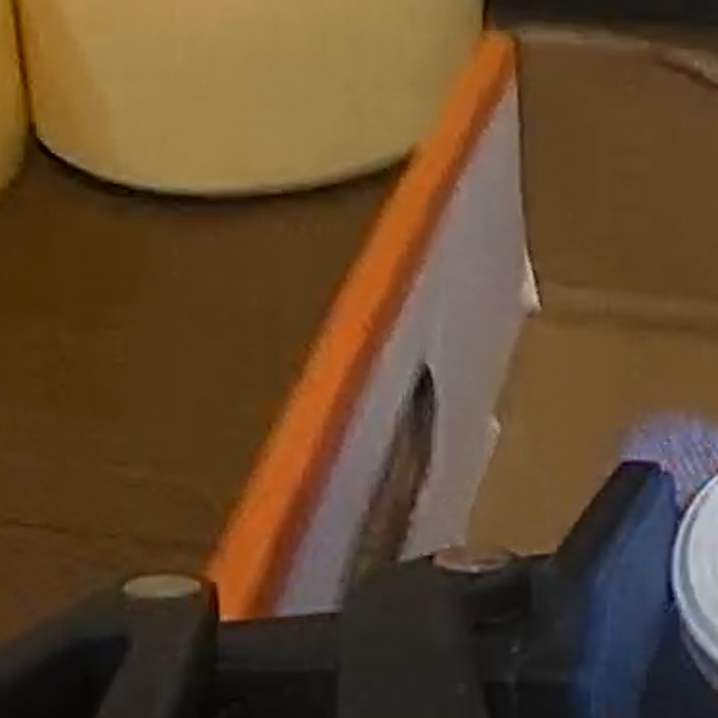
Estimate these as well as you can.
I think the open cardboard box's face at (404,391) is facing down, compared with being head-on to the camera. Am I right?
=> yes
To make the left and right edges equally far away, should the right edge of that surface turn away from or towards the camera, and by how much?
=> turn it towards the camera by 74 degrees
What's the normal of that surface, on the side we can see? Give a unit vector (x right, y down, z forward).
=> (0.95, 0.07, -0.30)
